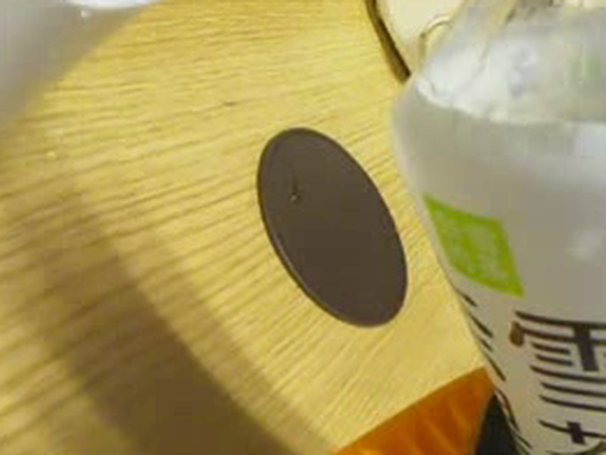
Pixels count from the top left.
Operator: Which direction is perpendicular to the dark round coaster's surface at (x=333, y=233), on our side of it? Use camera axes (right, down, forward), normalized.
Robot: x=0.72, y=-0.36, z=-0.59
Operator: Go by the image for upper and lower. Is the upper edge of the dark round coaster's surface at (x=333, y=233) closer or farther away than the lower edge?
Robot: Farther away.
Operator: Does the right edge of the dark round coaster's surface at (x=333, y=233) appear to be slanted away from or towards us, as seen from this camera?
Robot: Away from us.
